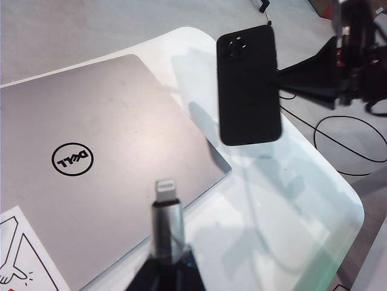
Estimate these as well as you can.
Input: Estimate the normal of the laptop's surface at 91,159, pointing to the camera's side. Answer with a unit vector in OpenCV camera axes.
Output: x=0.37, y=-0.51, z=-0.78
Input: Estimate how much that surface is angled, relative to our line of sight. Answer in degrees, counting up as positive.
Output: 28
